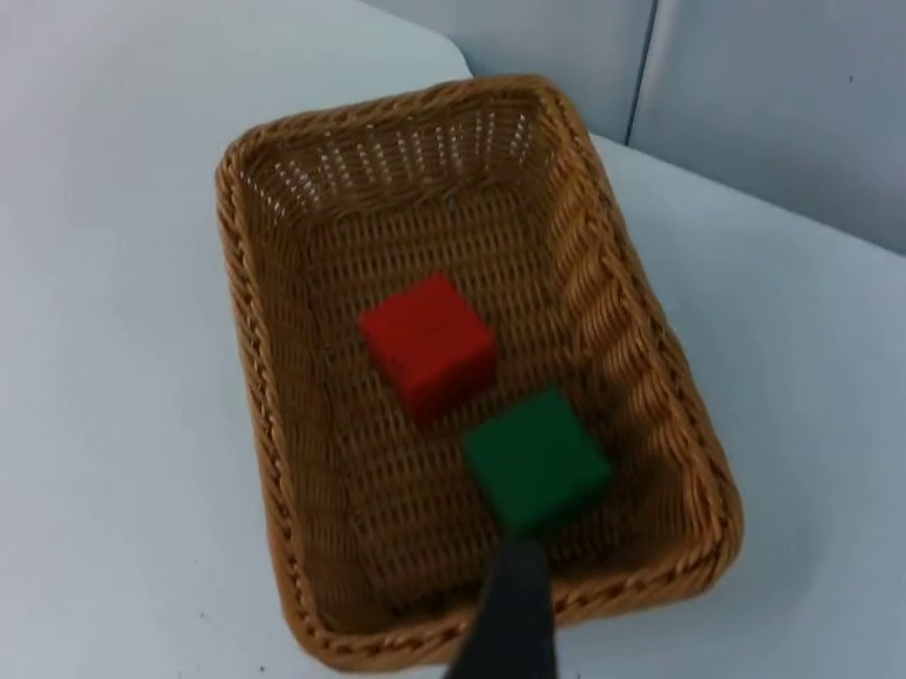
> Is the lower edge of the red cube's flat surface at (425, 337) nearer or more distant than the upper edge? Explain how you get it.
Normal (right, down, forward): x=-0.05, y=-0.48, z=-0.87
Result: Nearer.
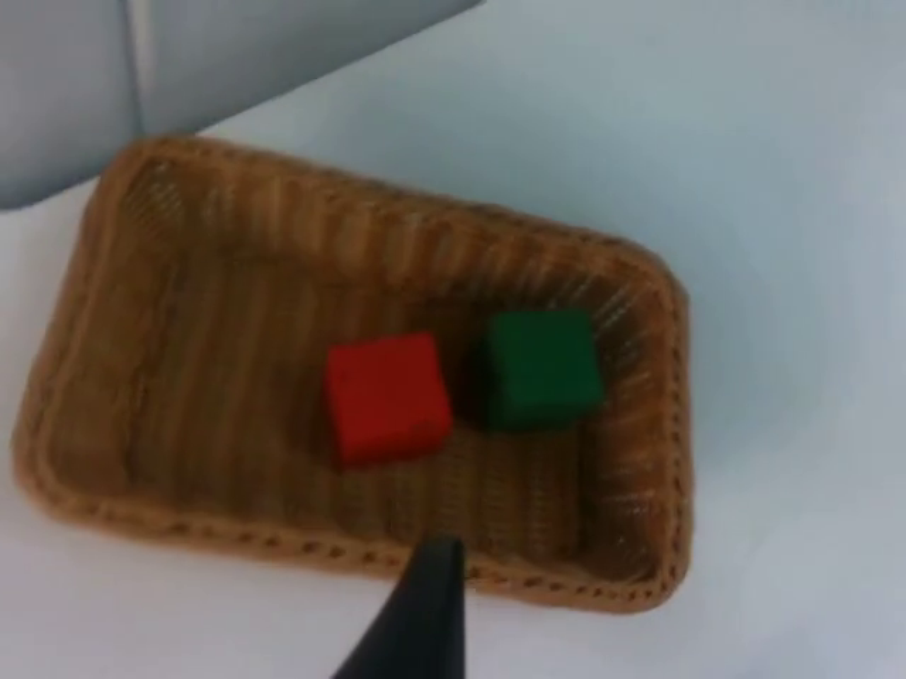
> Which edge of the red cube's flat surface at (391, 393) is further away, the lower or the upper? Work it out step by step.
Normal (right, down, forward): x=0.23, y=-0.41, z=-0.88
Result: Upper.
